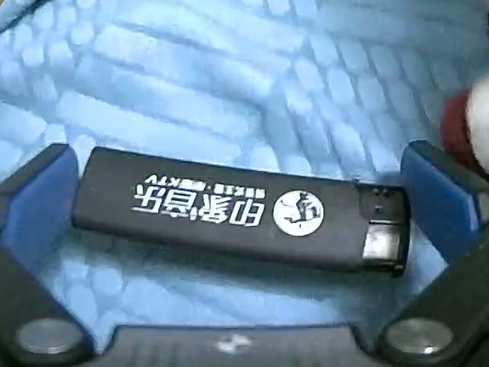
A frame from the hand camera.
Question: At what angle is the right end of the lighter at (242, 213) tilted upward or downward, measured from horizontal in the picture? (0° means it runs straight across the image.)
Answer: Downward by 9°

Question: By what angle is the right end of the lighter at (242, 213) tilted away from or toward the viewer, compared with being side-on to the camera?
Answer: Toward the viewer by 6°

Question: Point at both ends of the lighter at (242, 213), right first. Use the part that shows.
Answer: (409, 235) and (77, 181)

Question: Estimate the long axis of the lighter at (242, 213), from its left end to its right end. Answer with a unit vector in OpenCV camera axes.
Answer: (0.98, 0.16, -0.10)

